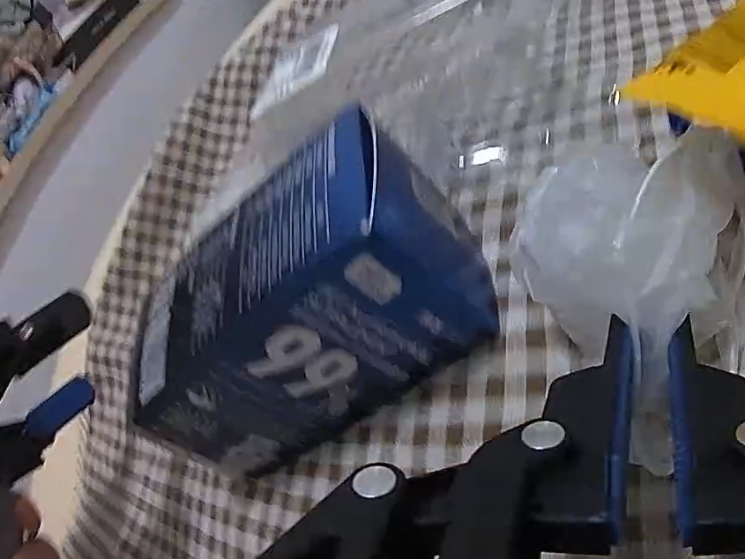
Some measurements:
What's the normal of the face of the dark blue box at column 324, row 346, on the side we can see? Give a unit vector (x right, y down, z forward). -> (0.06, 0.69, -0.72)
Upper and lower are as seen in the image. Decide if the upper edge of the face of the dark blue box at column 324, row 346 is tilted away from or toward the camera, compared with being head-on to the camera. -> Toward the camera.
